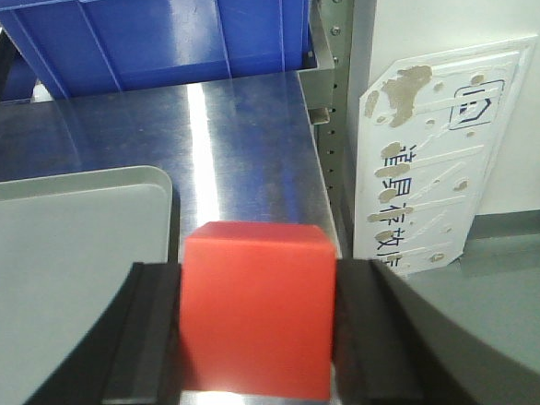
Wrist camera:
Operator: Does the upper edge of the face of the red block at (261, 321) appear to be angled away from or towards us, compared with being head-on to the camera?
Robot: Towards.
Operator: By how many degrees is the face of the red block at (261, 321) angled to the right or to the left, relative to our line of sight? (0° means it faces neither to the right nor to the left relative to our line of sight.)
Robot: Right by 1 deg.
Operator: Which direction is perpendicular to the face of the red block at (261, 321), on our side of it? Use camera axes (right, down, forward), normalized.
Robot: x=0.03, y=0.11, z=-0.99
